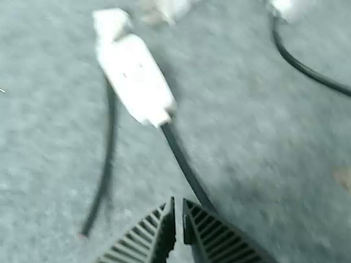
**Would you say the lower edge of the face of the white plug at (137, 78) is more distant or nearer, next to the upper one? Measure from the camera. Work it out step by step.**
Normal (right, down, forward): x=-0.19, y=-0.20, z=-0.96
Result: Nearer

